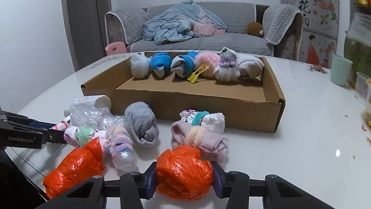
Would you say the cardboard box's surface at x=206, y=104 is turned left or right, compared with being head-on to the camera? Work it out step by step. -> Normal (right, down, forward): [-0.29, 0.52, -0.81]
Result: left
